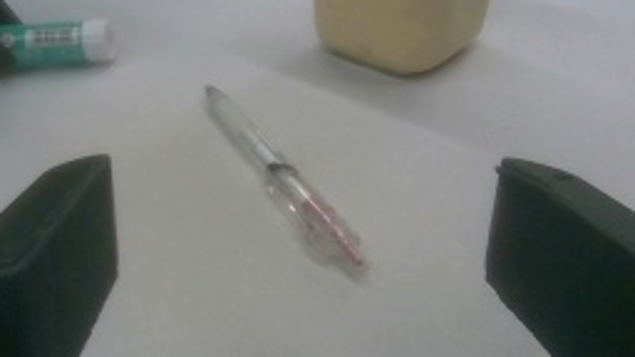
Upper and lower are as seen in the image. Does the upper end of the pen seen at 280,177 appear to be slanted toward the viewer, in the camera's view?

no

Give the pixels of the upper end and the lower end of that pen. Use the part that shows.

205,89 and 357,267

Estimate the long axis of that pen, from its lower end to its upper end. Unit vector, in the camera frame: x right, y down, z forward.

(-0.53, -0.57, 0.62)

